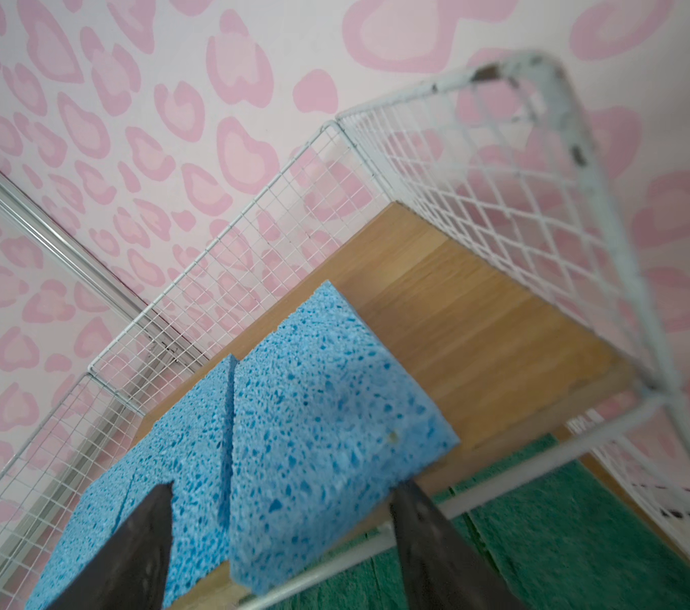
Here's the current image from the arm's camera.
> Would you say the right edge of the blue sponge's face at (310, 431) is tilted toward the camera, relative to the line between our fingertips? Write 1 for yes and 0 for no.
1
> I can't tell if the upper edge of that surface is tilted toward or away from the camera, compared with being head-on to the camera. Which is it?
Away from the camera
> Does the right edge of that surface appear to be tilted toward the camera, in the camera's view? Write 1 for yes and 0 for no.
1
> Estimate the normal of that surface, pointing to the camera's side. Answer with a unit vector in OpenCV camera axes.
(-0.58, -0.65, -0.49)
